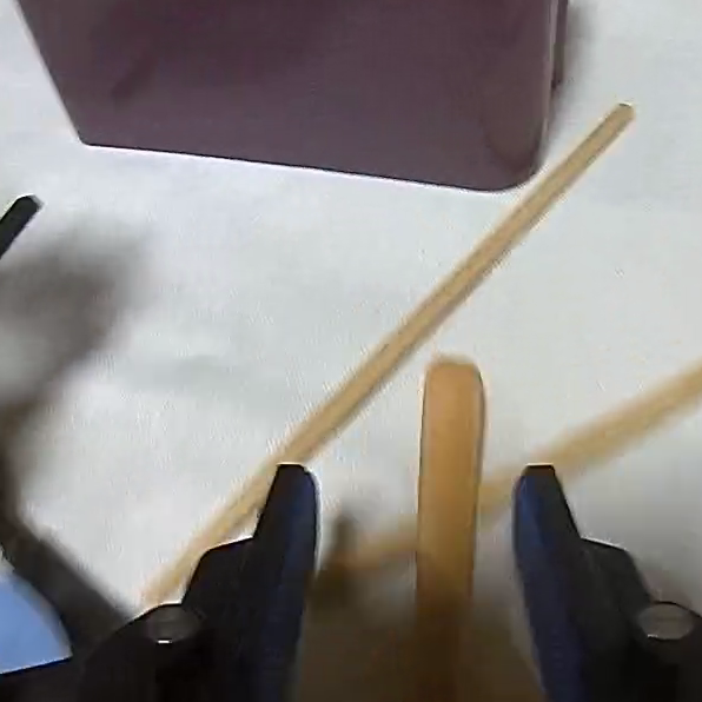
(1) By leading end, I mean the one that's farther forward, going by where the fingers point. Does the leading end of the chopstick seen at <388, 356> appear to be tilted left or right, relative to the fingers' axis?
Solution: right
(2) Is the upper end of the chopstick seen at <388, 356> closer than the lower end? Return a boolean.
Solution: false
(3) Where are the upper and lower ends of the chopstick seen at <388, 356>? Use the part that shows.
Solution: <629, 106> and <146, 602>
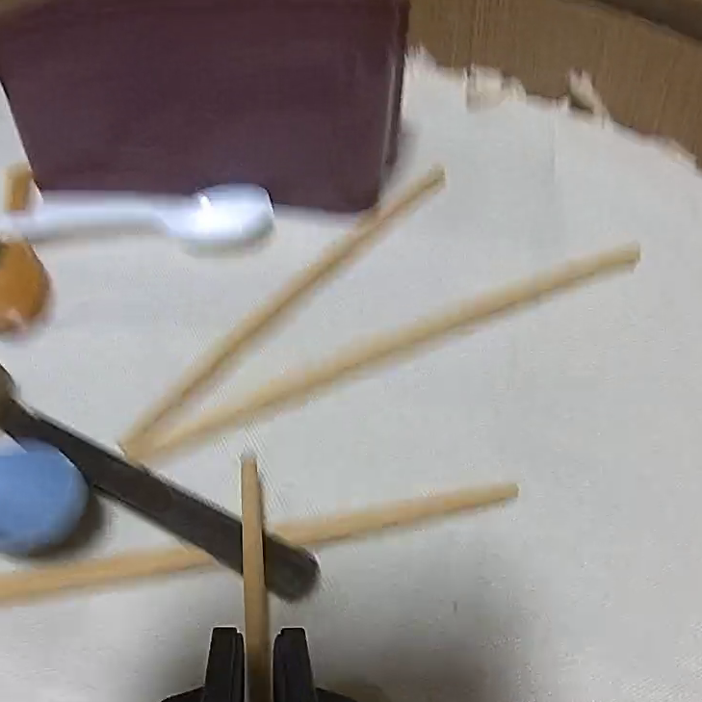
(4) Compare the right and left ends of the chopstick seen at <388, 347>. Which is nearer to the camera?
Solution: left
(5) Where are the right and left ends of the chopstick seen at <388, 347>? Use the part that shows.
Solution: <639, 249> and <138, 457>
